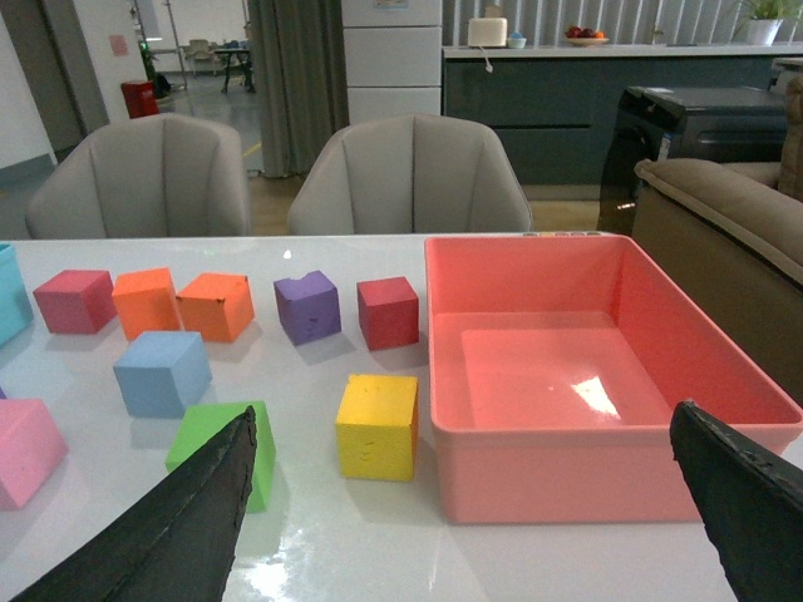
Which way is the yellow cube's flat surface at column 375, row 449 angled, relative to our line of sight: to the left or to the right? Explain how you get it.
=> Normal (right, down, forward): x=-0.08, y=0.51, z=-0.86
Result: Left
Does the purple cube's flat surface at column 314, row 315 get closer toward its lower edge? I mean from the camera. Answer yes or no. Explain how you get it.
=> Normal (right, down, forward): x=0.48, y=0.46, z=-0.74
Result: No
